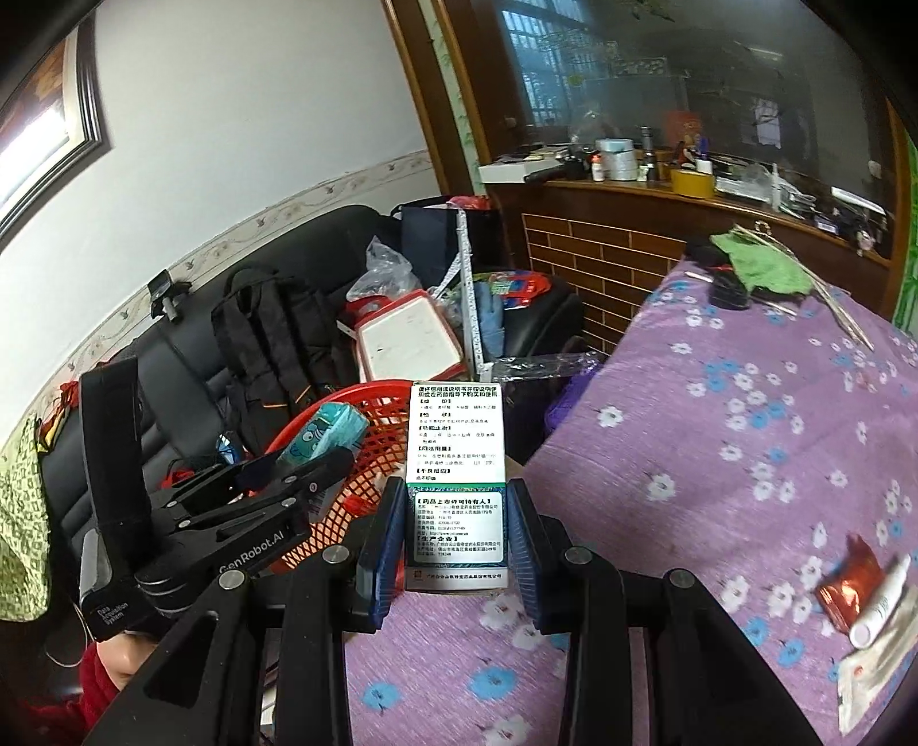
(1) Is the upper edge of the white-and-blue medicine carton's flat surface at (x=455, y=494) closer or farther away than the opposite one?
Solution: Farther away
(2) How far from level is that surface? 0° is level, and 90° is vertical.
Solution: 26 deg
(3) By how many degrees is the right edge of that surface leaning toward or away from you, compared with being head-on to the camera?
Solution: 0 deg
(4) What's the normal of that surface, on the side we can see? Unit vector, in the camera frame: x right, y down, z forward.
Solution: (0.01, -0.47, -0.88)
